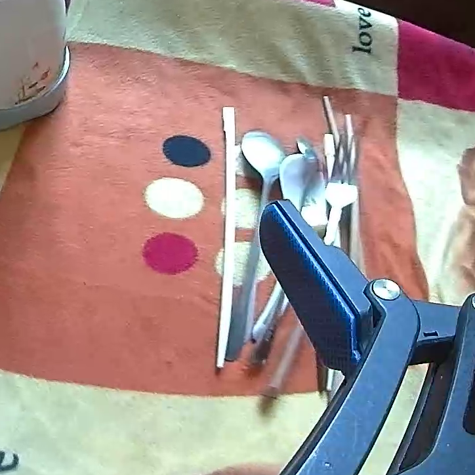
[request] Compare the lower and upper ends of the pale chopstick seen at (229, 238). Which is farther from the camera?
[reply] Upper
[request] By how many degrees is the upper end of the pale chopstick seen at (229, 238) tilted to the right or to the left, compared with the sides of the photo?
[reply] Right by 2°
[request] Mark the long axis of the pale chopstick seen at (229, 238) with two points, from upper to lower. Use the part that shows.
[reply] (229, 107) and (219, 369)
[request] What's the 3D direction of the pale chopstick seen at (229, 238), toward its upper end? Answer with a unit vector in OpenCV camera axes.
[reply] (0.00, -0.93, 0.37)
